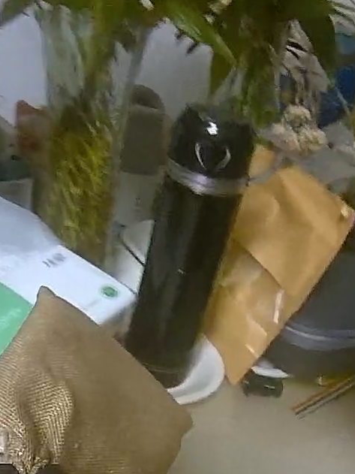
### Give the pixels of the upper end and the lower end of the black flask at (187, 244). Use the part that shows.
(223, 107) and (146, 381)

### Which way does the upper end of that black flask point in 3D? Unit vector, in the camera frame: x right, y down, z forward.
[0.24, -0.87, -0.43]

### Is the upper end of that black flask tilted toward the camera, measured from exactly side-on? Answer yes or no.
Yes.

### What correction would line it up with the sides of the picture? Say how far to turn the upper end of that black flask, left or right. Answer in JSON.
{"turn": "left", "degrees": 16}

